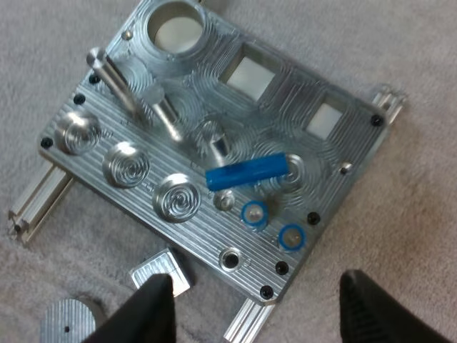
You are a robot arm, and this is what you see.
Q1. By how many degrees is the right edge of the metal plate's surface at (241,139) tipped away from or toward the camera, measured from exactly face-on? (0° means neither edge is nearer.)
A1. 4° toward the camera

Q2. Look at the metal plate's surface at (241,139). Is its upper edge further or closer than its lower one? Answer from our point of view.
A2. Further

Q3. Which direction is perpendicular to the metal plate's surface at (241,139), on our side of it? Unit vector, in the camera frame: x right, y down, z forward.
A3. x=-0.10, y=-0.21, z=-0.97

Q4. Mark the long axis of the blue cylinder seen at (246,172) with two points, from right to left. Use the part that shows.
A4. (287,163) and (206,182)

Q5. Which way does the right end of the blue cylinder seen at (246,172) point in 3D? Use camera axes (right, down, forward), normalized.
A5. x=0.97, y=-0.23, z=-0.06

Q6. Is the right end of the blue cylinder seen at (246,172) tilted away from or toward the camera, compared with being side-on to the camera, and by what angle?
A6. 1° toward the camera

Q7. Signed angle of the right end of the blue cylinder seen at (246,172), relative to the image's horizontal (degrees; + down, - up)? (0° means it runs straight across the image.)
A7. -13

